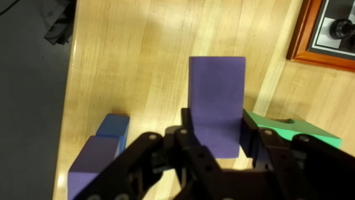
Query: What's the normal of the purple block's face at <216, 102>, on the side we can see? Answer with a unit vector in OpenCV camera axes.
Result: [0.02, 0.17, -0.99]
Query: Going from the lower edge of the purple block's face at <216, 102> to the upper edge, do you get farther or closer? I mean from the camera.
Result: Closer.
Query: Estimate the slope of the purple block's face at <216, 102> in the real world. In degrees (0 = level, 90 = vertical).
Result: 8°.
